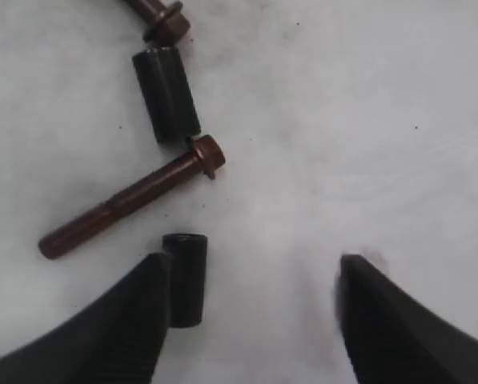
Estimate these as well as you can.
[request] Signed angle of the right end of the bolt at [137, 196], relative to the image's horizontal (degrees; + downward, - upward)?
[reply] -31
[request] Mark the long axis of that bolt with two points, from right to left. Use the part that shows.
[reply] [219, 147] and [41, 253]
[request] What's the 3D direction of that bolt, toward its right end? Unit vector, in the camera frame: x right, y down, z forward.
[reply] x=0.83, y=-0.53, z=0.15
